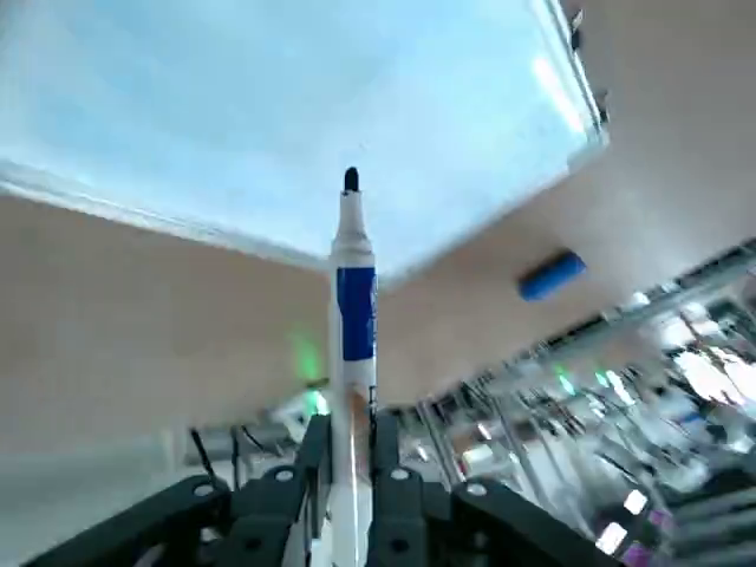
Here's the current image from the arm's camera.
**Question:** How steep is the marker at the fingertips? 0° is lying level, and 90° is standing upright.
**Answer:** 58 deg

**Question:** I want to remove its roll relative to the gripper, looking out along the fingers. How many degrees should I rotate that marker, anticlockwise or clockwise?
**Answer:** 0 deg

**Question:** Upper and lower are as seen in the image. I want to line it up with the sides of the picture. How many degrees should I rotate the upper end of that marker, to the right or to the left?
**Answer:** 0 deg

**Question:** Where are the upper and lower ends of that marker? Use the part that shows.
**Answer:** (352, 168) and (352, 566)

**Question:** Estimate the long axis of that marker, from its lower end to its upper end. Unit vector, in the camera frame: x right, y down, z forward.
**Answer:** (0.00, -1.00, -0.02)

